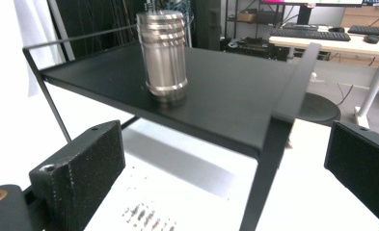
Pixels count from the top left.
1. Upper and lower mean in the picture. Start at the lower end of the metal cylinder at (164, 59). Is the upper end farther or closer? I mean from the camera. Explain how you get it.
Ends: upper (158, 11); lower (170, 102)
Axis, lower to upper (right, down, forward): [-0.07, -0.84, -0.54]
Result: closer
